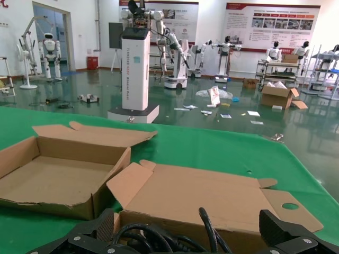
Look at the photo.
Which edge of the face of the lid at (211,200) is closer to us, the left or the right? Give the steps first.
Normal (right, down, forward): [0.10, -0.99, -0.12]
Result: left

